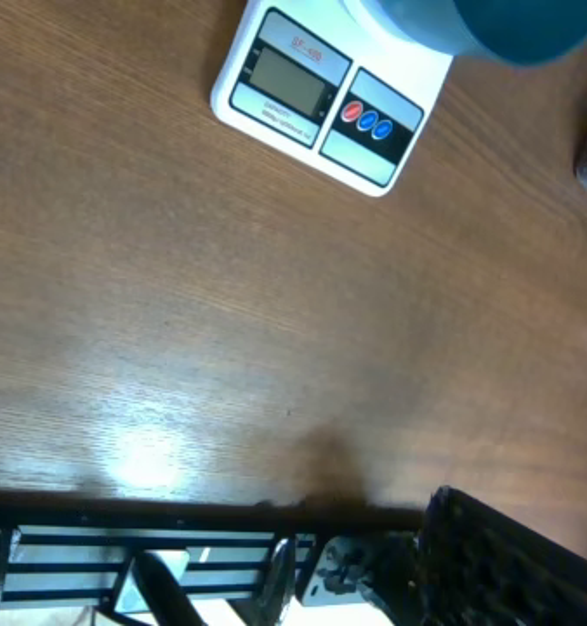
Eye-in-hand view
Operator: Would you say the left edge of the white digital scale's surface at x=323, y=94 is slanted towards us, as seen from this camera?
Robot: Yes.
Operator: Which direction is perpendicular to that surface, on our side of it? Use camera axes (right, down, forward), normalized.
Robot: [0.57, 0.41, -0.71]
